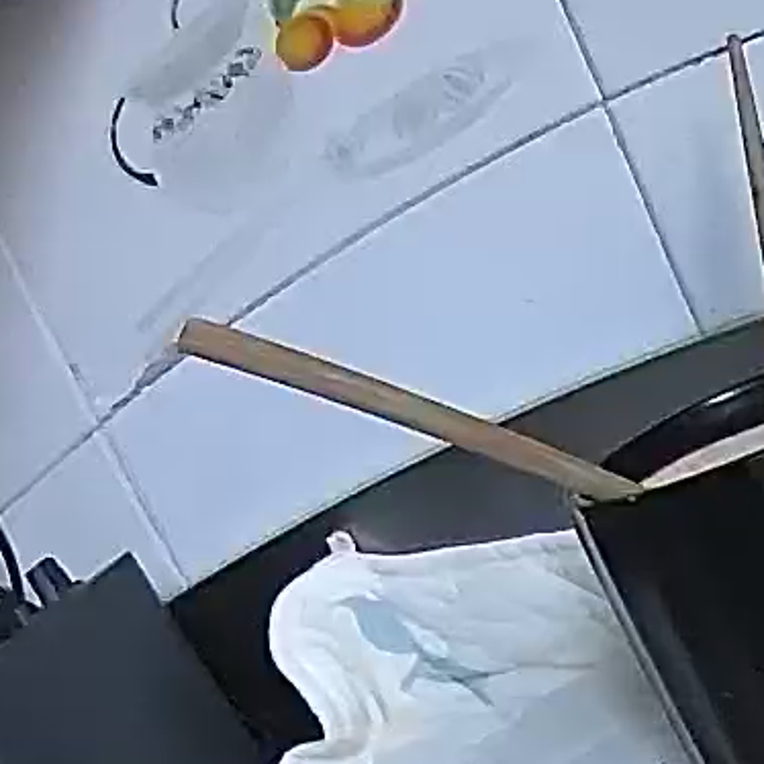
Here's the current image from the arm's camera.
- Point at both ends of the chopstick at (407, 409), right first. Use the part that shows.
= (637, 500) and (176, 330)
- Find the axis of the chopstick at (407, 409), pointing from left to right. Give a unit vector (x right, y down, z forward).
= x=0.86, y=0.37, z=0.37
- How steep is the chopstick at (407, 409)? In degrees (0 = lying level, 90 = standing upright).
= 48 deg
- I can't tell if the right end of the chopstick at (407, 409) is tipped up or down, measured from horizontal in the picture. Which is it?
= down
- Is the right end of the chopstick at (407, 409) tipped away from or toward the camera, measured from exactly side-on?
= away
